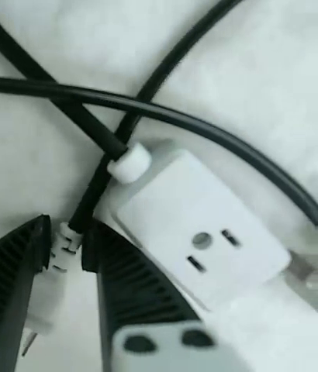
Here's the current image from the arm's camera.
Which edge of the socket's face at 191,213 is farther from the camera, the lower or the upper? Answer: lower
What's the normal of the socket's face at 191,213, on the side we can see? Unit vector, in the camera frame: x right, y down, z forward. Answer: x=0.18, y=0.35, z=-0.92
